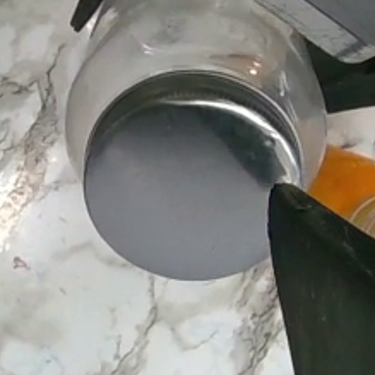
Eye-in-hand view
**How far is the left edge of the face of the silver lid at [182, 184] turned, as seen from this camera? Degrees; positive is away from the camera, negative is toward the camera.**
-1

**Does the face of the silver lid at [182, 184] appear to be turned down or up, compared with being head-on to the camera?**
down

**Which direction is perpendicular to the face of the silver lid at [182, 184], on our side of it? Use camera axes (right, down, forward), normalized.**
x=0.01, y=0.54, z=-0.84

